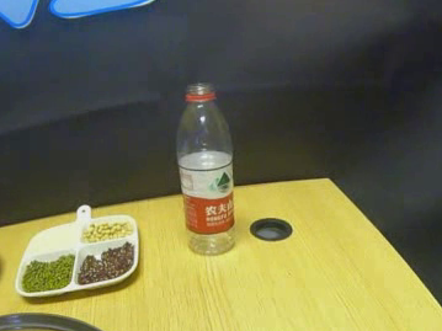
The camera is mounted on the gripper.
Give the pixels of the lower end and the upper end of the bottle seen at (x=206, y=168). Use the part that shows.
(x=212, y=254) and (x=198, y=83)
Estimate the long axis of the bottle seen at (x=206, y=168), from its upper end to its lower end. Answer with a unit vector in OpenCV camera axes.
[0.05, 0.98, 0.18]
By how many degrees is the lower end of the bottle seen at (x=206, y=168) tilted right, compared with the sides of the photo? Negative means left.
5
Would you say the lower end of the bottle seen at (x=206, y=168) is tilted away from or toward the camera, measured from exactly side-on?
away
